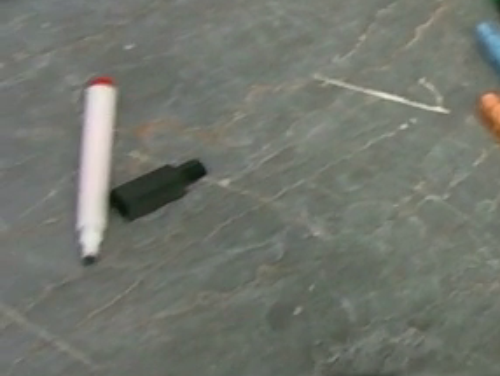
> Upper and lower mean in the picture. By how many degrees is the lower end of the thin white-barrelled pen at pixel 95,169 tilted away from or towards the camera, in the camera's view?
Towards by 29°.
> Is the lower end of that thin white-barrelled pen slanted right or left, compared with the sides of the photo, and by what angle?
Left by 4°.
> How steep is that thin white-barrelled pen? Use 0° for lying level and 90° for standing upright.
1°.
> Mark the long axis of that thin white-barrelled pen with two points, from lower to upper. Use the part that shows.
88,263 and 101,77
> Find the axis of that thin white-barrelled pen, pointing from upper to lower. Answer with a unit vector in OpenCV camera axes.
[0.04, 0.88, -0.47]
